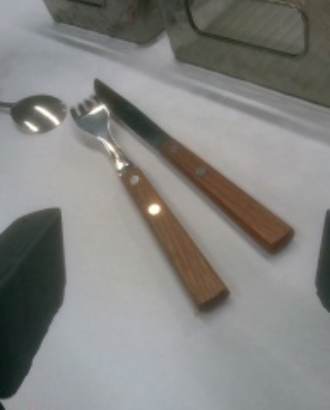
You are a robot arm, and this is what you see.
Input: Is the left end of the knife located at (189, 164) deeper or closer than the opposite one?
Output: deeper
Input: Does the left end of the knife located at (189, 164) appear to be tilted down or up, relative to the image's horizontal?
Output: up
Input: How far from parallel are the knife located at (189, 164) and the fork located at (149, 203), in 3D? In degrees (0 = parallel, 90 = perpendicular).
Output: 7 degrees
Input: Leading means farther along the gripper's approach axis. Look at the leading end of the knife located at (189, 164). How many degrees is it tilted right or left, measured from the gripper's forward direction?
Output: left by 36 degrees
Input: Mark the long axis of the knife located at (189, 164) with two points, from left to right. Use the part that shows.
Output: (91, 85) and (287, 244)
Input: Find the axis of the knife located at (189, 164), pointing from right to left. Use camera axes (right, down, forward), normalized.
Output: (-0.57, -0.56, 0.60)
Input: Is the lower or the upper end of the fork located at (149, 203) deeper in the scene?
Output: the upper end
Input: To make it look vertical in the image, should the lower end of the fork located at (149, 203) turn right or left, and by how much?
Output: turn it left by 34 degrees
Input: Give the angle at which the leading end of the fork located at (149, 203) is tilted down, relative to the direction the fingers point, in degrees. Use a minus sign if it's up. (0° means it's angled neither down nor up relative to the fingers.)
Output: -29
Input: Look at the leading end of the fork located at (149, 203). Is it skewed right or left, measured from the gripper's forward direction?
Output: left
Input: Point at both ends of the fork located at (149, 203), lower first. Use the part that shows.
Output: (218, 303) and (80, 102)
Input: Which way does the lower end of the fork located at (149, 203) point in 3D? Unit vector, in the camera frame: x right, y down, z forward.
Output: (0.47, 0.65, -0.60)
